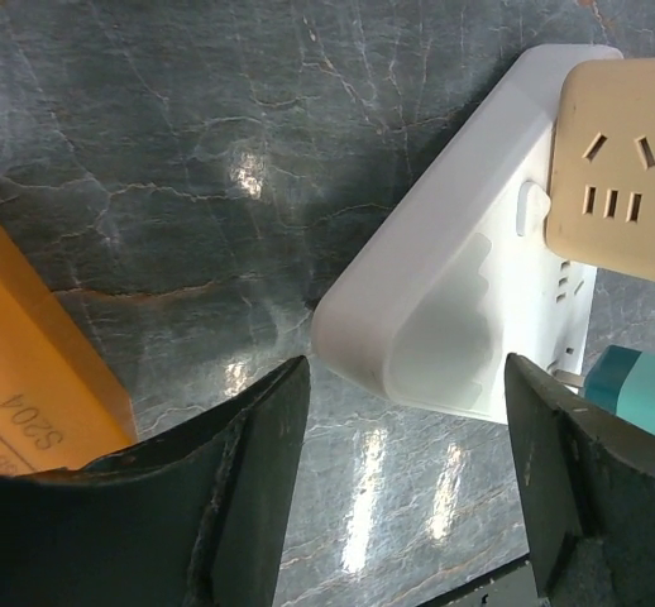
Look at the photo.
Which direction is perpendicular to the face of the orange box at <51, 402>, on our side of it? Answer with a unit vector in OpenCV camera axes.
x=0.44, y=0.34, z=-0.83
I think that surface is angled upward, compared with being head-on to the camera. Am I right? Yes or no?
no
